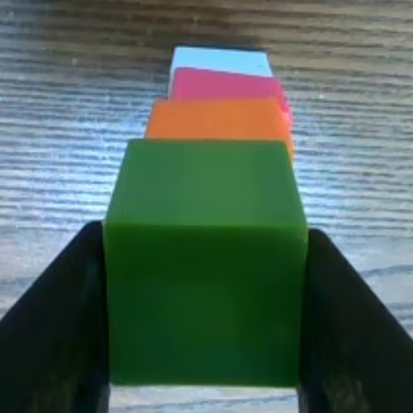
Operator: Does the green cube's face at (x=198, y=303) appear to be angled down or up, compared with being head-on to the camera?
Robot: Down.
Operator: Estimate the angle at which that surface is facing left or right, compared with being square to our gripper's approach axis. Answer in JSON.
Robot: {"direction": "right", "degrees": 4}
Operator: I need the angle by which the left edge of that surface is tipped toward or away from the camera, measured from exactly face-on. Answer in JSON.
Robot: {"direction": "away", "degrees": 2}
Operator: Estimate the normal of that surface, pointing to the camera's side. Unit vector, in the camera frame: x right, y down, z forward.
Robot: [-0.02, 0.33, -0.94]
